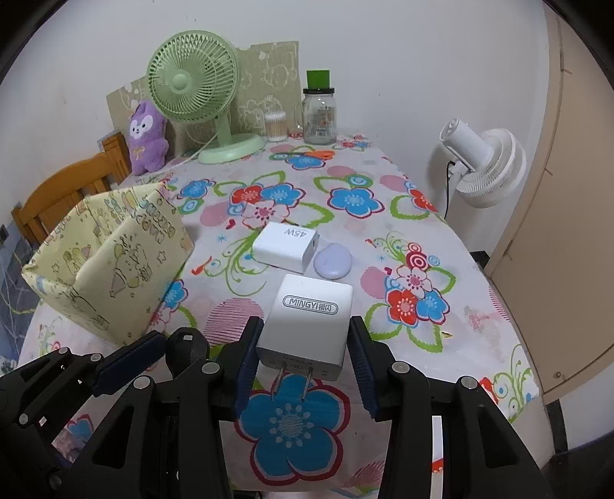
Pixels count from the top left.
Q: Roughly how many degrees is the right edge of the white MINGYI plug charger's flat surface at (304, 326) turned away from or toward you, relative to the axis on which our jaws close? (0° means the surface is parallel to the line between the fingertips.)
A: 0 degrees
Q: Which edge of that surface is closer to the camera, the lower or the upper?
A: lower
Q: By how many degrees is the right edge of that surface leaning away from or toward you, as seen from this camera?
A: 0 degrees
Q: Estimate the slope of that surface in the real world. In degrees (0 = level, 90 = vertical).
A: 3 degrees
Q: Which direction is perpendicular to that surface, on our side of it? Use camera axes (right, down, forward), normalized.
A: [0.00, -0.73, -0.69]
